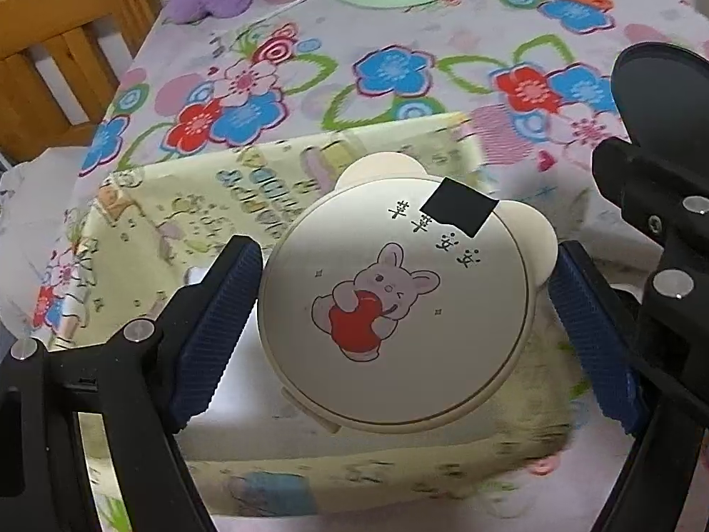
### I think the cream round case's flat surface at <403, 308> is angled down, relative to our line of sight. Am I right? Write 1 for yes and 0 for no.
0

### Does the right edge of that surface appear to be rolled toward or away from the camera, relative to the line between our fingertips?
toward the camera

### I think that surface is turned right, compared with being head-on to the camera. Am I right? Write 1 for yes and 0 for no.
0

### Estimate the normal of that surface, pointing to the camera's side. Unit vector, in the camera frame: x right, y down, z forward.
x=-0.23, y=-0.39, z=-0.89

